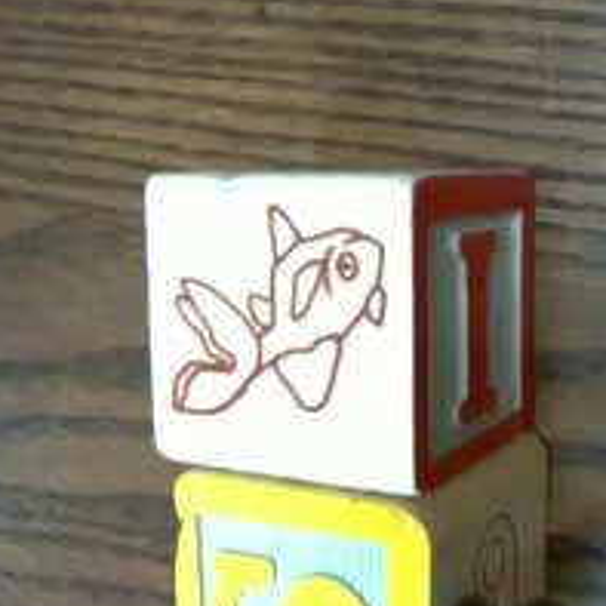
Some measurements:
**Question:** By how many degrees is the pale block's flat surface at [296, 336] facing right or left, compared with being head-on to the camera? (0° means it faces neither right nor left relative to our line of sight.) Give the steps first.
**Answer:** Normal (right, down, forward): (-0.56, 0.12, -0.82)
Result: left by 35°

